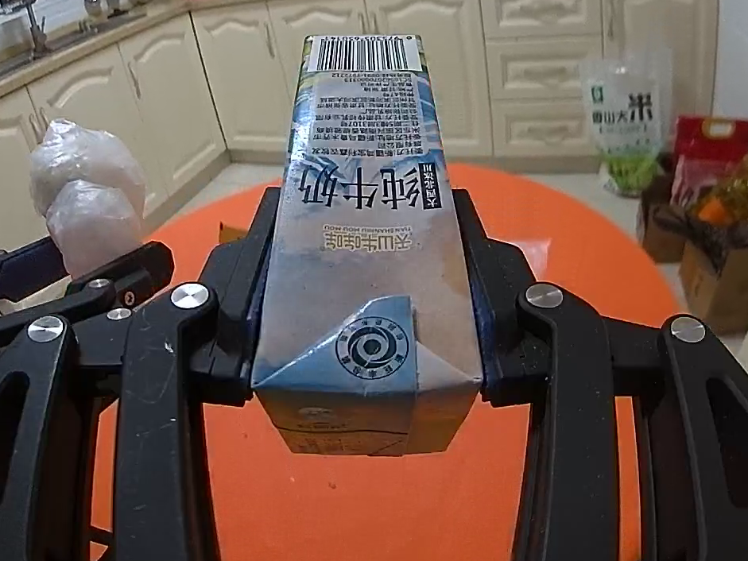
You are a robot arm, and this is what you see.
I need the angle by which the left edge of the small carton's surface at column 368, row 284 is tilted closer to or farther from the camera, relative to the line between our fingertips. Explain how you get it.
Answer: Normal (right, down, forward): [0.00, -0.50, -0.86]
Line between the fingertips: [1.00, 0.00, 0.03]
Result: farther by 1 degree
